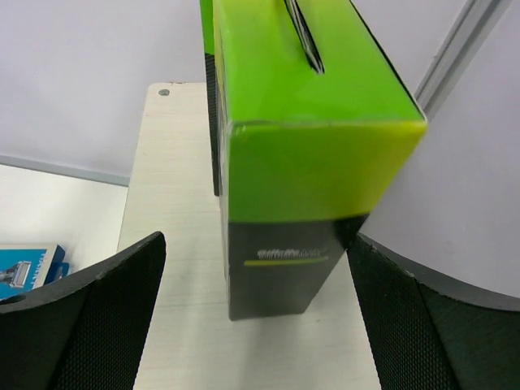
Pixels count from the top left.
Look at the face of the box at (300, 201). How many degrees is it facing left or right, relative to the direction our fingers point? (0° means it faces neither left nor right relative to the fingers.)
Right by 5°.
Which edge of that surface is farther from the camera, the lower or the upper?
Lower.
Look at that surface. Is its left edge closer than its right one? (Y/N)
Y
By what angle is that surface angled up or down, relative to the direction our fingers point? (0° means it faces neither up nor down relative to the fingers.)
Down by 5°.
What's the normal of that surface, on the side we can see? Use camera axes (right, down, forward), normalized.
x=0.10, y=0.81, z=-0.57
